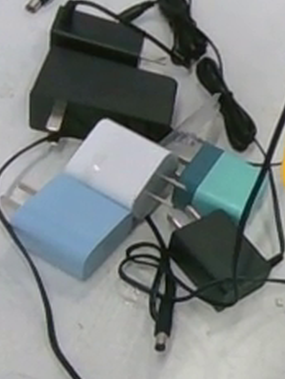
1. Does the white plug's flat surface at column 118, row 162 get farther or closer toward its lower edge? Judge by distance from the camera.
closer
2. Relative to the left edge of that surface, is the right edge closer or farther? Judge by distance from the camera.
closer
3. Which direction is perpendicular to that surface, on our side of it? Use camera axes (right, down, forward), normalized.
(-0.11, -0.43, -0.90)
